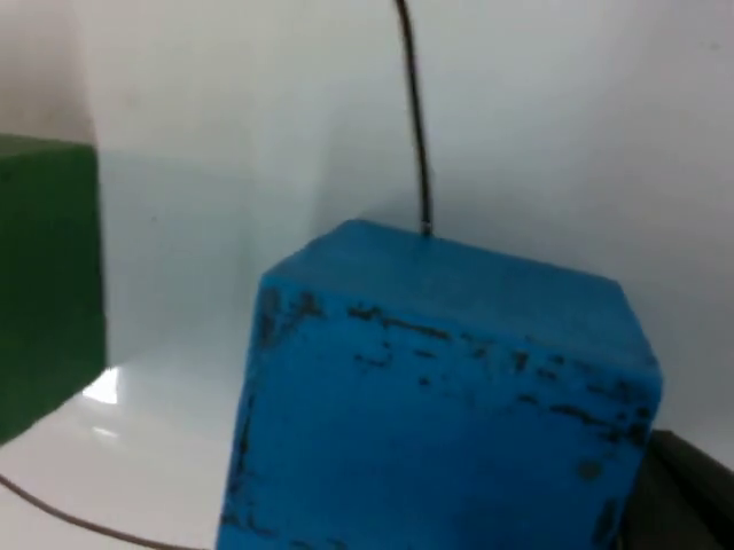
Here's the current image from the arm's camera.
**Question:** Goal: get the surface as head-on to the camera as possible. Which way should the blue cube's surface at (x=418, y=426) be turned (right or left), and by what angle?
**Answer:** turn it 6 deg right

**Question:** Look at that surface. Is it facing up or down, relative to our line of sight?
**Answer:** down

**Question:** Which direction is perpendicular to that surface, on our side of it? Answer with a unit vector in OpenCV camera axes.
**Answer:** x=-0.16, y=0.16, z=-0.97

